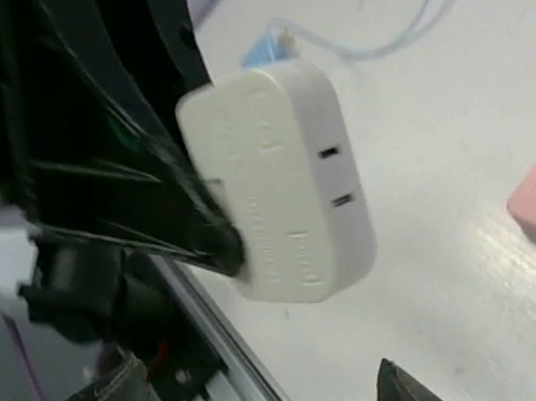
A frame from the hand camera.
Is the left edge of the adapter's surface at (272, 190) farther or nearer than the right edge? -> farther
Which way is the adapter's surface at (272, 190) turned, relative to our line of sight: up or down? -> down
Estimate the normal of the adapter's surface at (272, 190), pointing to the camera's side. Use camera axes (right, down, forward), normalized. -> x=-0.67, y=0.30, z=-0.67
